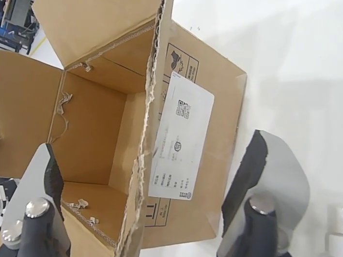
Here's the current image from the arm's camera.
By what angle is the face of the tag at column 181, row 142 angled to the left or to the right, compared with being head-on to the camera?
47 degrees right
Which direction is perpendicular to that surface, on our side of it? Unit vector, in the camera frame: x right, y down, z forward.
x=0.70, y=0.07, z=-0.71
